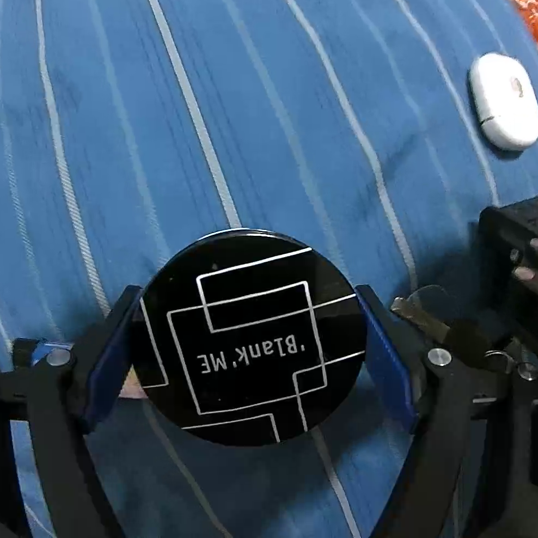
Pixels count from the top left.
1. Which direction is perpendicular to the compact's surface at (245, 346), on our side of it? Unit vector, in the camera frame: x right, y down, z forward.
x=0.10, y=0.11, z=-0.99
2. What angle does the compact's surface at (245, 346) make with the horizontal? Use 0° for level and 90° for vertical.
2 degrees
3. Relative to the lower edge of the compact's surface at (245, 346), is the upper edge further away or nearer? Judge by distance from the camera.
Nearer
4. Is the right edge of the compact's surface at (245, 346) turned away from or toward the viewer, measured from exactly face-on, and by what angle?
Away by 2 degrees
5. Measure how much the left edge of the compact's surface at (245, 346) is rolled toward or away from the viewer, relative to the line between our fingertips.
Toward by 1 degree
